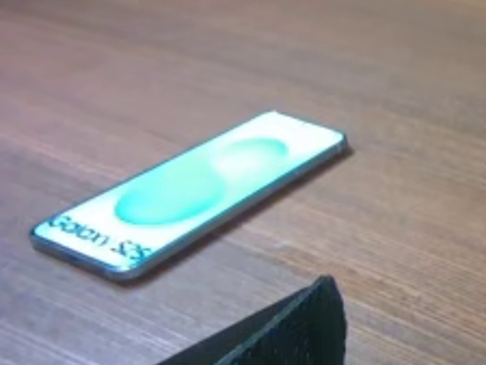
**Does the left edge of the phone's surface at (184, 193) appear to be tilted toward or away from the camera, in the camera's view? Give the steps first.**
Normal (right, down, forward): (-0.15, -0.83, -0.55)
Result: away from the camera

